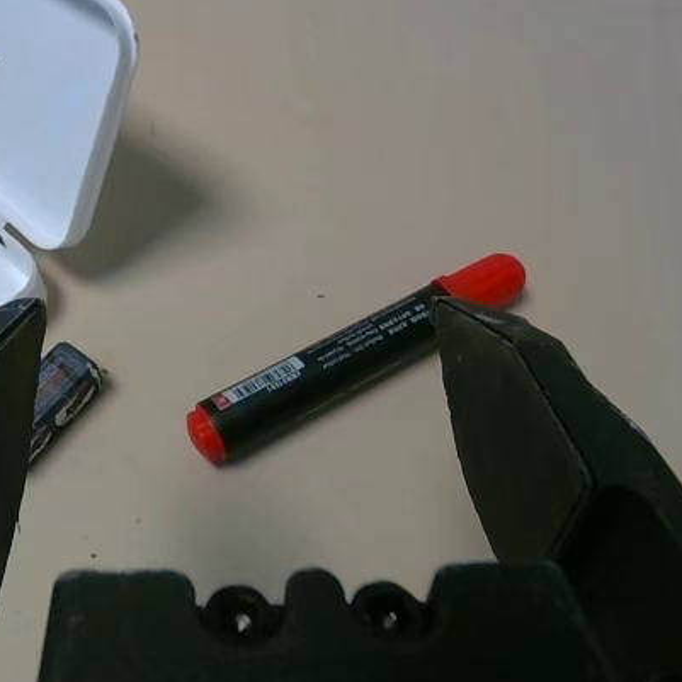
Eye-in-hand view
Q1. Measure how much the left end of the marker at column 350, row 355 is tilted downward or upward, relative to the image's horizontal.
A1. 30 deg down

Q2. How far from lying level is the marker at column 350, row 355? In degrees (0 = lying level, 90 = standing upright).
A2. 2 deg

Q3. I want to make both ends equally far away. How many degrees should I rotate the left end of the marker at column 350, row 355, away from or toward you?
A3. turn it 24 deg away from me

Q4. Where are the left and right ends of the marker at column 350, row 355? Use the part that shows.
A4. column 195, row 446 and column 517, row 257

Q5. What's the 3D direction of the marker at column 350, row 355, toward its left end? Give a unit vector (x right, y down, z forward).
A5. [-0.79, 0.47, -0.38]

